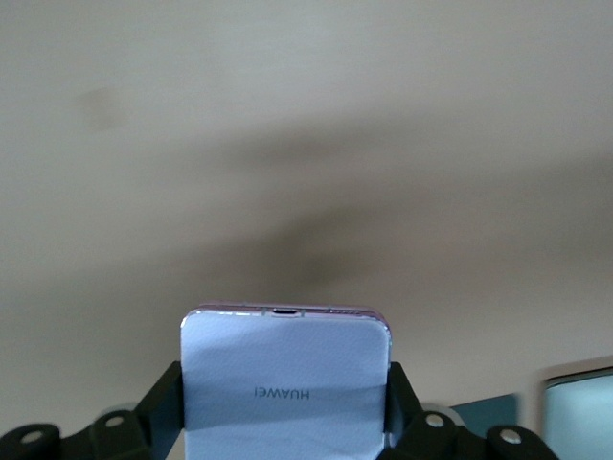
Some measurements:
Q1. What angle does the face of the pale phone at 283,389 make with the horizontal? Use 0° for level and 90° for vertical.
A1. 18 degrees

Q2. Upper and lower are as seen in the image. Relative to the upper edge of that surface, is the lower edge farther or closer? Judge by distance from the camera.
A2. farther

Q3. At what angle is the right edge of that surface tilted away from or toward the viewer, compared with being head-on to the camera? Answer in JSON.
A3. {"direction": "toward", "degrees": 6}

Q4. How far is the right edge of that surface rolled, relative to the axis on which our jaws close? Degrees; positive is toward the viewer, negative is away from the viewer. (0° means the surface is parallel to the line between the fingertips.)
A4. 2

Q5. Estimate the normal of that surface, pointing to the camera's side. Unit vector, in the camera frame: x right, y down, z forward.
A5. [-0.05, 0.07, -1.00]

